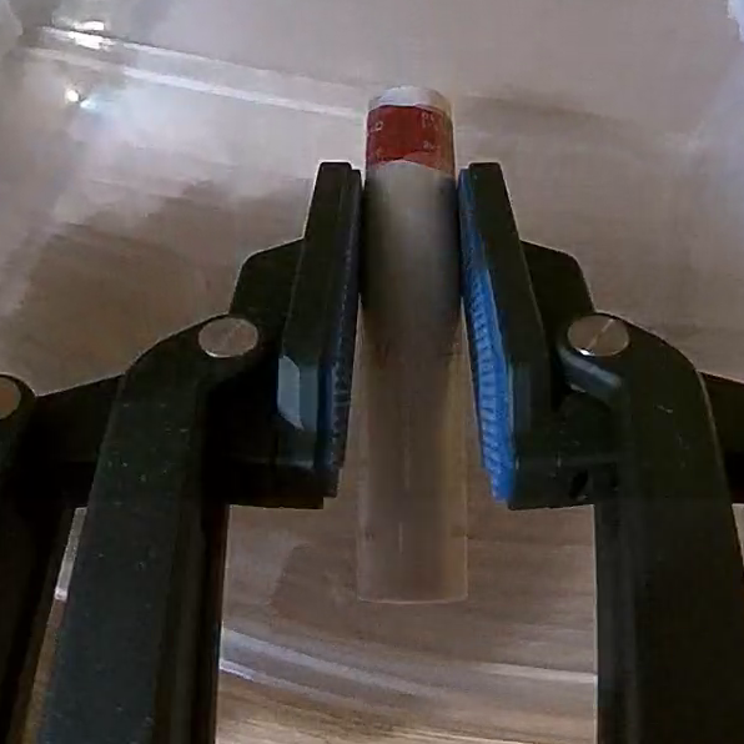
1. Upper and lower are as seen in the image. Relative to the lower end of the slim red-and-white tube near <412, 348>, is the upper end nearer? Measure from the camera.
no
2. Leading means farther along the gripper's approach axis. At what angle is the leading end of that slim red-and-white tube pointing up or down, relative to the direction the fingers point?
up by 37°
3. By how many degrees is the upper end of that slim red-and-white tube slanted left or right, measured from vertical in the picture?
0°
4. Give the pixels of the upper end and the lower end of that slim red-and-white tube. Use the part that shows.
<409, 89> and <414, 602>
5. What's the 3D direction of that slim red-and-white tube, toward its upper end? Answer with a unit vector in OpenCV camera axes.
[0.01, -0.98, 0.18]
